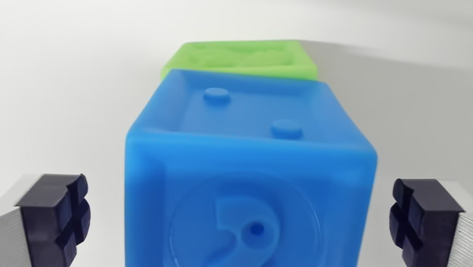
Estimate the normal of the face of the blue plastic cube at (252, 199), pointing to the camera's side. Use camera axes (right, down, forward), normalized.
[-0.01, 0.38, -0.92]

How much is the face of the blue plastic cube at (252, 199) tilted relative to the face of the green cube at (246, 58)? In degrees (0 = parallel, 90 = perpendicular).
87°.

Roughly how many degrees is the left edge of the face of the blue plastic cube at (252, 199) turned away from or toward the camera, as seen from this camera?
2° toward.

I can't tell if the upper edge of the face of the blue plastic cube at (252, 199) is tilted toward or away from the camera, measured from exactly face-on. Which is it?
Toward.

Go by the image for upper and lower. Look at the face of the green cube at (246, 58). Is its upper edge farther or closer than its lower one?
Farther.

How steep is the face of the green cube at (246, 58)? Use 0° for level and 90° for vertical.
88°.

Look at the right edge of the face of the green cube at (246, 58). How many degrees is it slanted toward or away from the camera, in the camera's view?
3° toward.

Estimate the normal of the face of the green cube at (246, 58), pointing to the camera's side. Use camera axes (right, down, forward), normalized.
[-0.02, -0.90, -0.43]

